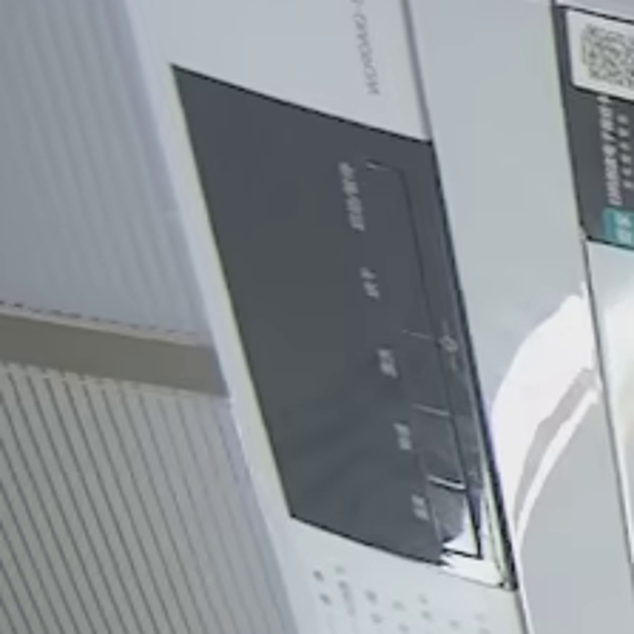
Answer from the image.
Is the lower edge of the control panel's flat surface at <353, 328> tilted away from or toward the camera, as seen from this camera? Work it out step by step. Normal (right, down, forward): x=-0.64, y=0.42, z=-0.64
Result: Away
